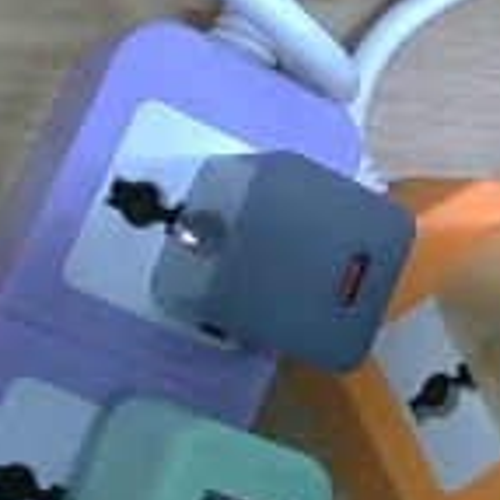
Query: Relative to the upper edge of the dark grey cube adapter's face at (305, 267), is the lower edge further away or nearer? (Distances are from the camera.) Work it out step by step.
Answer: Normal (right, down, forward): x=0.30, y=0.32, z=-0.90
Result: Further away
